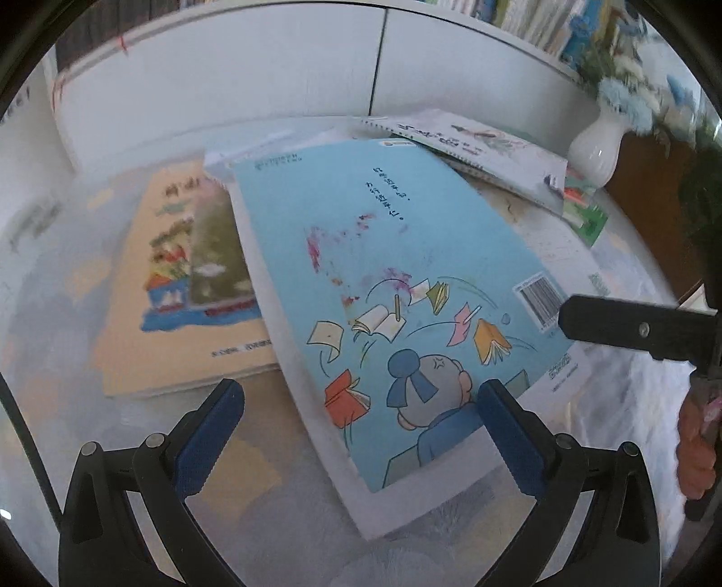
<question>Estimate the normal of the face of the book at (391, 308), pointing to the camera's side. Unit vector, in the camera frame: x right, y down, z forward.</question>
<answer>(0.05, -0.49, -0.87)</answer>
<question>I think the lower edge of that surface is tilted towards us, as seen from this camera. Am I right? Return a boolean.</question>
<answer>true</answer>
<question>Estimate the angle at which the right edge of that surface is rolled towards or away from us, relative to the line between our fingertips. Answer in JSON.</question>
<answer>{"direction": "away", "degrees": 2}</answer>
